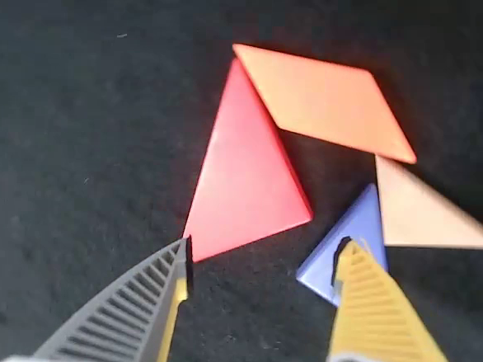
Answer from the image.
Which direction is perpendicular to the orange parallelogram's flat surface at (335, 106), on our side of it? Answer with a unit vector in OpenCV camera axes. (-0.27, 0.28, -0.92)
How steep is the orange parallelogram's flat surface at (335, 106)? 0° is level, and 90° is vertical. 4 degrees.
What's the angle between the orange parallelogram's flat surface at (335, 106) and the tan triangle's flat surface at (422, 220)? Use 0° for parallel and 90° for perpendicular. 2 degrees.
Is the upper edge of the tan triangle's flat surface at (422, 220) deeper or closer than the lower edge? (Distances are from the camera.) Closer.
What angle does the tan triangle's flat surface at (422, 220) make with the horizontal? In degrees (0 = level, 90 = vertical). 6 degrees.
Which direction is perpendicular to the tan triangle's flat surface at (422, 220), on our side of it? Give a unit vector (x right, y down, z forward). (-0.23, 0.30, -0.93)
